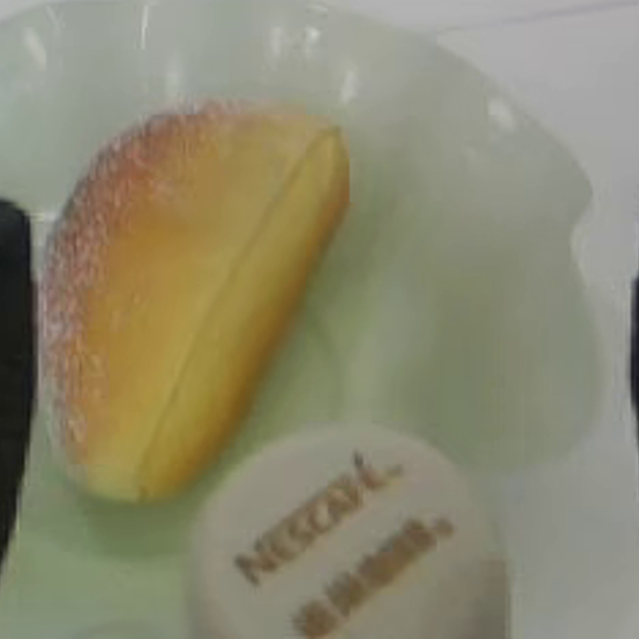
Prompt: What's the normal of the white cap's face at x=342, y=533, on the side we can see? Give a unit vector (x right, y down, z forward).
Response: x=0.02, y=-0.63, z=-0.78

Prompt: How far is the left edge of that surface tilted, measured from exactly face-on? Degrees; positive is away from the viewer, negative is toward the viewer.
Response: -2

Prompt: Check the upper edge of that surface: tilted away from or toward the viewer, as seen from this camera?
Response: away

